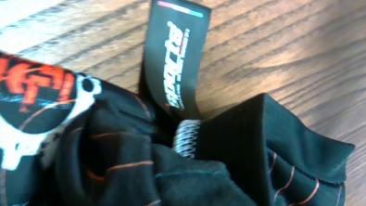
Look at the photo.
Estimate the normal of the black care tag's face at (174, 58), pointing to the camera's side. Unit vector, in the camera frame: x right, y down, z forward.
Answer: (0.66, 0.08, -0.75)
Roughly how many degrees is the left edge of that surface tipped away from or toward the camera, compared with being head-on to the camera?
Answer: toward by 40 degrees
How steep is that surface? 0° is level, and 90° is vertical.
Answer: 5 degrees
